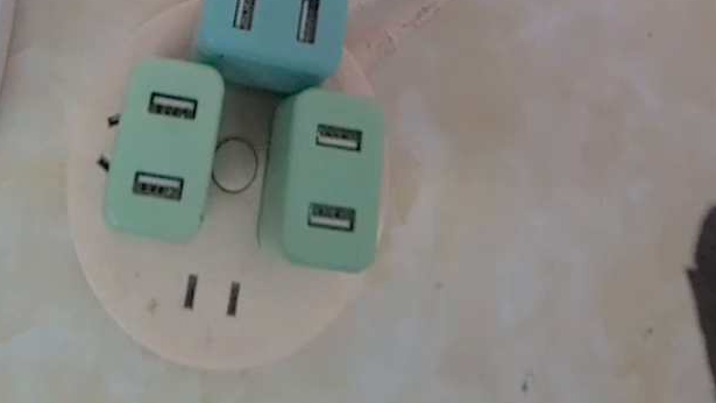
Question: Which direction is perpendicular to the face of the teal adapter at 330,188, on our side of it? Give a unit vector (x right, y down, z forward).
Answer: [0.26, 0.01, -0.96]

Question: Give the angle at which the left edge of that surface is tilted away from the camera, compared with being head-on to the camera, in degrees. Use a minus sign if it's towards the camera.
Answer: -13

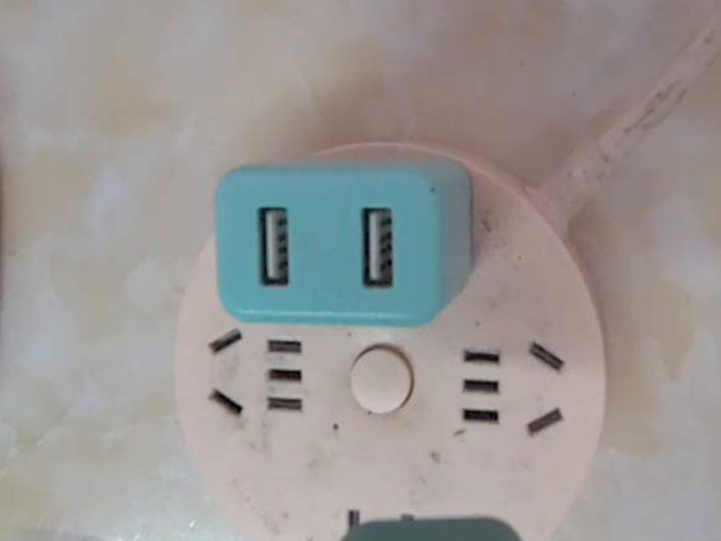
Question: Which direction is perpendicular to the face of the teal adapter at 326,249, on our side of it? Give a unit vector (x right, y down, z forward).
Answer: [-0.25, 0.13, -0.96]

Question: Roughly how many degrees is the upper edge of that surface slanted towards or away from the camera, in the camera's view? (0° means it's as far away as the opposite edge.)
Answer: towards by 7 degrees

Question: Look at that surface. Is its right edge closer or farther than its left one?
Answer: closer

